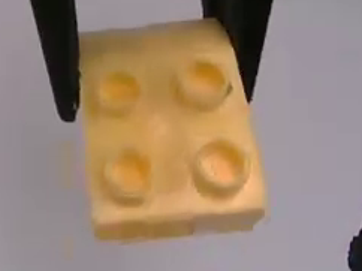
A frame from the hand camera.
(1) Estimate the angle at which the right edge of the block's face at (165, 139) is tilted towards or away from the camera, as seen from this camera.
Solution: 2° away
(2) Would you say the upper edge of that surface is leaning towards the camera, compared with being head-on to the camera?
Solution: No
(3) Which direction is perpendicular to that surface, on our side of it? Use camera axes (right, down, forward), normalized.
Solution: x=0.06, y=-0.35, z=-0.94
